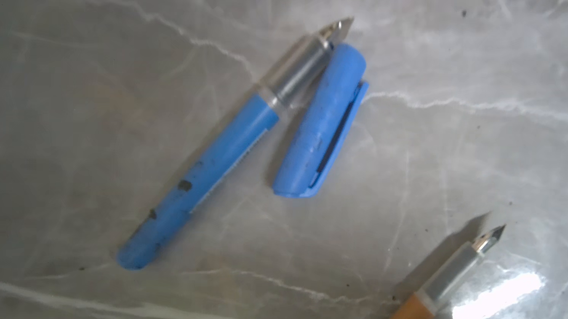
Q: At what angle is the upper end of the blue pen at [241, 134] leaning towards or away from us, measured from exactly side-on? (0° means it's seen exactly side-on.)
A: 3 deg towards
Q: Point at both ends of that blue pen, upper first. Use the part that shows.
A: [349, 13] and [123, 267]
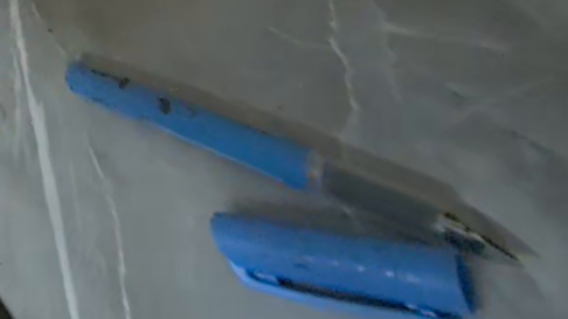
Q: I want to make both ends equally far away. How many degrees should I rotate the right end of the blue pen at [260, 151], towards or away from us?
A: Turn it 20 deg away from us
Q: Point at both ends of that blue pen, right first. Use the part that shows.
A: [516, 255] and [67, 72]
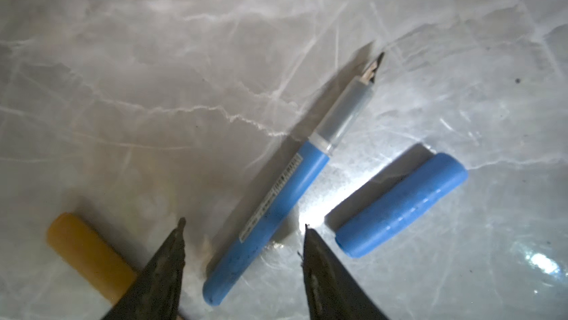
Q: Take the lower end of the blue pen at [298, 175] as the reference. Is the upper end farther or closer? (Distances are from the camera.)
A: Closer
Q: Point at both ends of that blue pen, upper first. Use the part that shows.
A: [385, 54] and [206, 302]
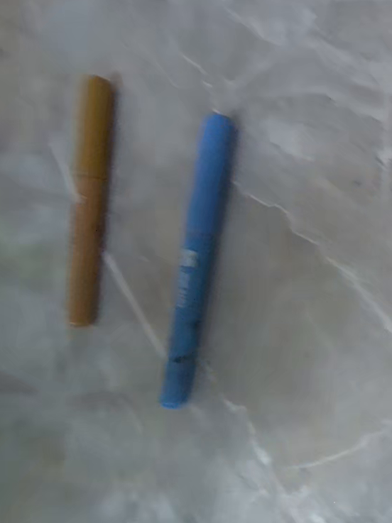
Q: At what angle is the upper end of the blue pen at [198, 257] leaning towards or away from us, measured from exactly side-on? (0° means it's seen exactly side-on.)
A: 0 deg
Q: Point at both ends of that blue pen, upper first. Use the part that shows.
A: [222, 114] and [172, 408]
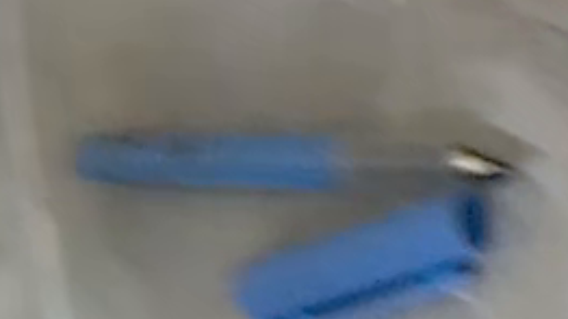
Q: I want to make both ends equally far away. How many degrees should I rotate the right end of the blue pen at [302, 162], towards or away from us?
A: Turn it 39 deg away from us
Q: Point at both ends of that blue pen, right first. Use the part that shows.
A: [510, 163] and [76, 161]
